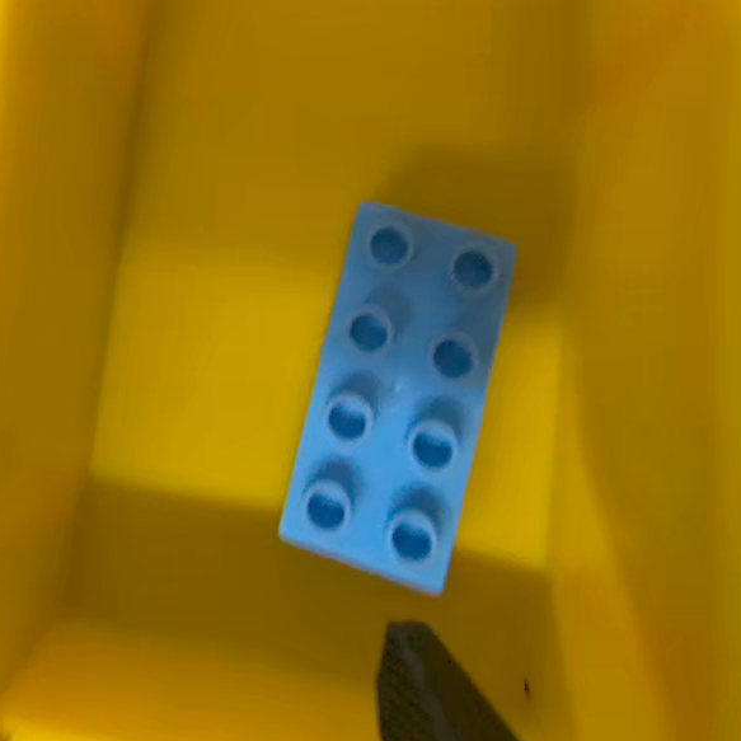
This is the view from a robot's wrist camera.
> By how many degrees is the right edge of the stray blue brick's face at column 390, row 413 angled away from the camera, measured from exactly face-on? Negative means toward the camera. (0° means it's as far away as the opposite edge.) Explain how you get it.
Normal (right, down, forward): (0.11, 0.04, -0.99)
Result: 7
